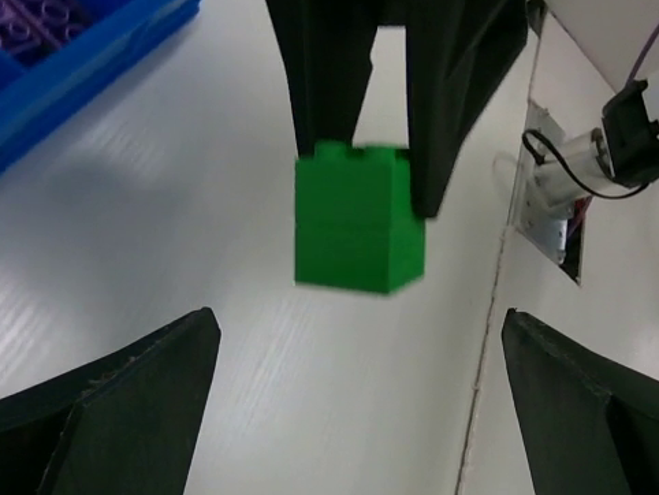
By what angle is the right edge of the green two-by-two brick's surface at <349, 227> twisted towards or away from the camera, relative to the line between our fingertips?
19° towards the camera.
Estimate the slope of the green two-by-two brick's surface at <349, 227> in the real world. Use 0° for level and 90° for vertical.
65°.
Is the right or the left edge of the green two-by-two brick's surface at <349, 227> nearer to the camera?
The right edge.
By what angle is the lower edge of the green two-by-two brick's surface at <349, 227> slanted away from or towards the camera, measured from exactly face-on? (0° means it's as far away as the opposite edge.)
7° away from the camera.
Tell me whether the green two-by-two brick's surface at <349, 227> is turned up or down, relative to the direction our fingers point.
Up.
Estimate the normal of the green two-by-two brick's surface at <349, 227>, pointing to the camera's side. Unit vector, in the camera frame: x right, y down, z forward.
(-0.42, 0.14, -0.90)
